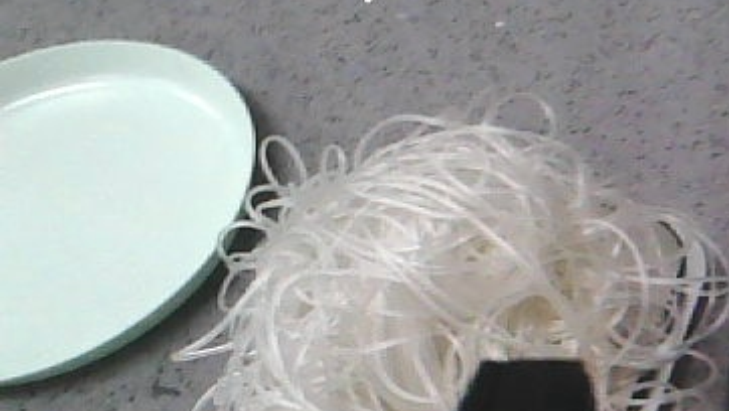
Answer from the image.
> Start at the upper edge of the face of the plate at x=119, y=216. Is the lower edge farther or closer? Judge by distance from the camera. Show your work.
Normal (right, down, forward): (-0.28, -0.55, -0.78)
Result: closer
